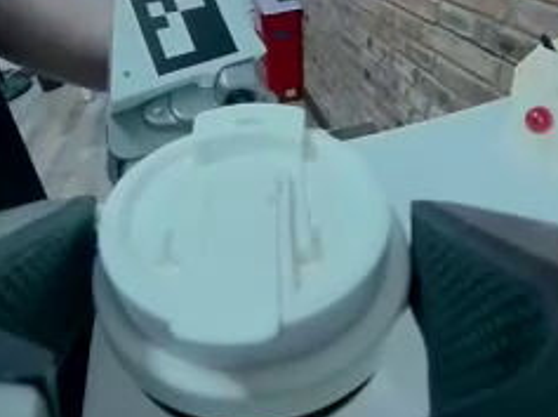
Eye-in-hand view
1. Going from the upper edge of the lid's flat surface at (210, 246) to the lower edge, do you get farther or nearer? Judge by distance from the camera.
nearer
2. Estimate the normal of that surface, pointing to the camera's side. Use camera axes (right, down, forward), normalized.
(-0.01, -0.49, -0.87)
